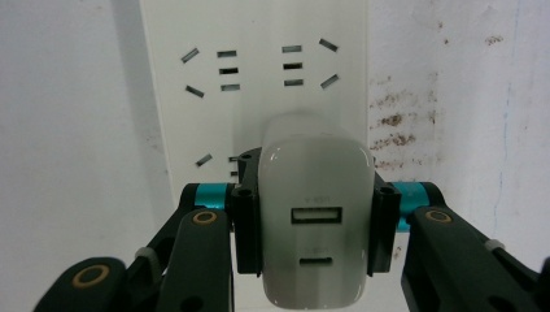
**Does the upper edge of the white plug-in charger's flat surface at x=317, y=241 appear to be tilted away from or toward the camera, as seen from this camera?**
Toward

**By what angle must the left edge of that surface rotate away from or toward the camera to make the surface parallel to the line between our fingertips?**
0 deg

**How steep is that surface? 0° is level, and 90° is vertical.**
1 deg

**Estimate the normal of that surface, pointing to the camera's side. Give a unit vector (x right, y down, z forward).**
[0.01, 0.27, -0.96]

